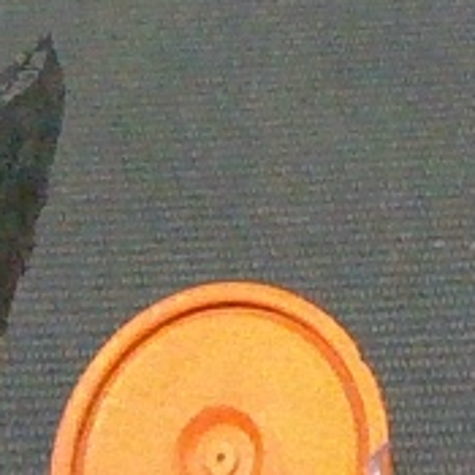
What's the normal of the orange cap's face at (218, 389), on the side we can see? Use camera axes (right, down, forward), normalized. (-0.11, -0.41, -0.91)
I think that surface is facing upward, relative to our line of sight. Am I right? yep
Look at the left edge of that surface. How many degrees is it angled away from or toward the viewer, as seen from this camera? 7° away
